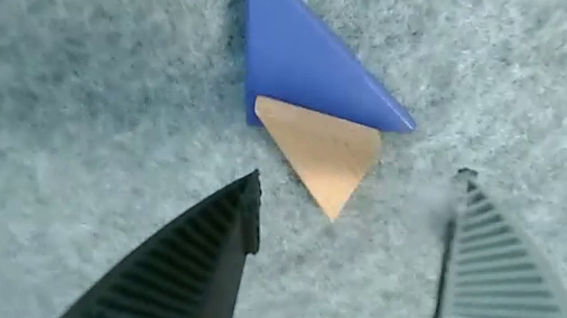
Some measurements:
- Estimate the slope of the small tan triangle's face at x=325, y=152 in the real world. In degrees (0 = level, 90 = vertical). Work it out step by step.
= Normal (right, down, forward): x=-0.06, y=0.43, z=-0.90
Up: x=-0.05, y=0.43, z=-0.90
Result: 0 deg
